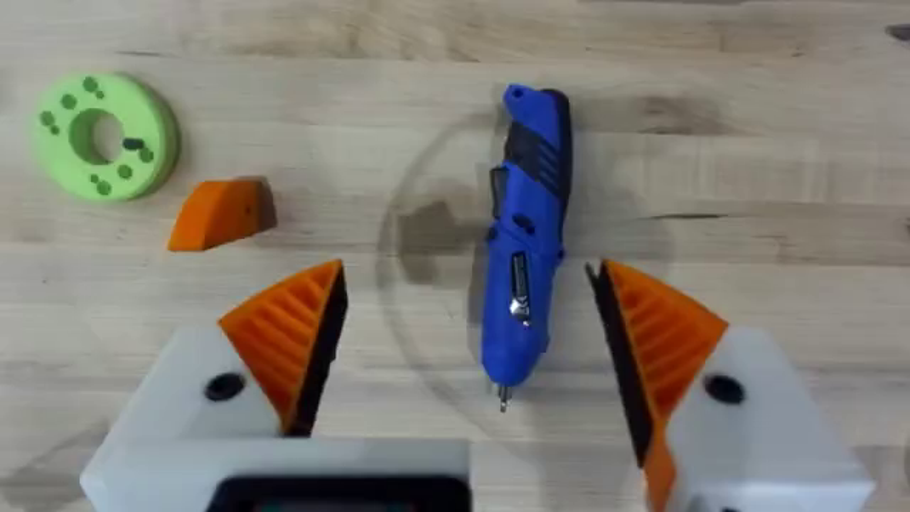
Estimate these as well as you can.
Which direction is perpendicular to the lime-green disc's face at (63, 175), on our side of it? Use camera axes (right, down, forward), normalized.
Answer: x=-0.01, y=0.15, z=-0.99
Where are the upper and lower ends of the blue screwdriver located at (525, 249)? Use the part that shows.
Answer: (545, 86) and (505, 412)
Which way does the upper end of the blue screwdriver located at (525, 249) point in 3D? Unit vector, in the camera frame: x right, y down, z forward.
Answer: x=0.11, y=-0.99, z=-0.10
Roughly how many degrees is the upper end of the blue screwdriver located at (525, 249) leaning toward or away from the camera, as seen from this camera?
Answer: 4 degrees toward.
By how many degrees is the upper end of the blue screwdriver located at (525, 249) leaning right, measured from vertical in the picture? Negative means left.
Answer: 7
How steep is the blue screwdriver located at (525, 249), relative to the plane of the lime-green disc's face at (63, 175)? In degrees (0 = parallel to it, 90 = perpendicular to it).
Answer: 3 degrees.
